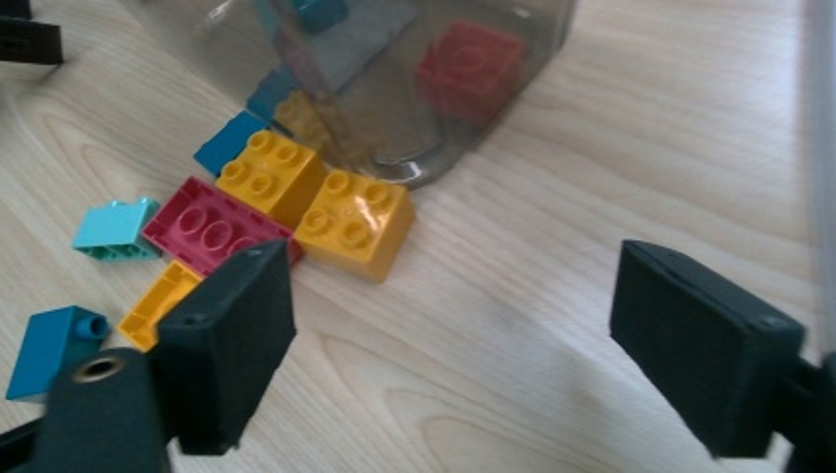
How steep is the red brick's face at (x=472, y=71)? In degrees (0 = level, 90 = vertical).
85 degrees
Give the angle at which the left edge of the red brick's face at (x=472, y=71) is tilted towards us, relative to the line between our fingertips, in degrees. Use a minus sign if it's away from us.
47
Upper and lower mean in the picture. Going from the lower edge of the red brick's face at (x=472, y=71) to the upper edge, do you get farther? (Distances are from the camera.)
no
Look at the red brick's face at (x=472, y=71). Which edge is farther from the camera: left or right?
right
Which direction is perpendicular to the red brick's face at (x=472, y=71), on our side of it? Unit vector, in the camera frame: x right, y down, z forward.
[0.73, 0.58, -0.36]
